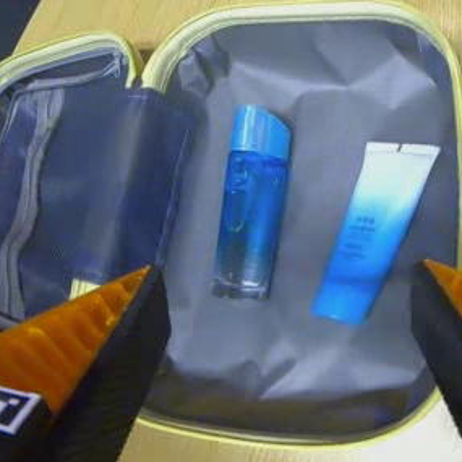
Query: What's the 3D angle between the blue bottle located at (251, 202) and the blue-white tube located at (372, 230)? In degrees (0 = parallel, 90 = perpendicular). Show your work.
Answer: Ends: upper (264, 107); lower (239, 298)
Axis, lower to upper (right, down, forward): [0.12, -0.99, 0.01]
Other ends: upper (402, 138); lower (337, 321)
Other axis, lower to upper: [0.35, -0.93, 0.05]
Result: 14 deg
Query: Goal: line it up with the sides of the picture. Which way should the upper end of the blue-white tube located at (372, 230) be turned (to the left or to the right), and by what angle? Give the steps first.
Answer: Ends: upper (402, 138); lower (337, 321)
Result: turn it 20 deg left
